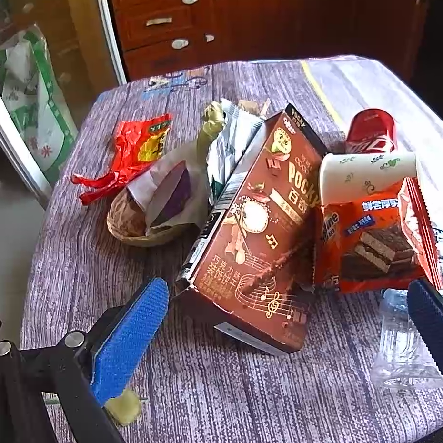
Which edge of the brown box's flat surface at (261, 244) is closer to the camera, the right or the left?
Left
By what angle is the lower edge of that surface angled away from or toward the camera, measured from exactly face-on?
11 degrees toward
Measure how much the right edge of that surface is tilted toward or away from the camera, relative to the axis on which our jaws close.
47 degrees away
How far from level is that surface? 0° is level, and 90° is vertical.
49 degrees
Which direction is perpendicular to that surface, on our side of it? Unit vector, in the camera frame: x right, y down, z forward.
[0.58, -0.19, -0.79]
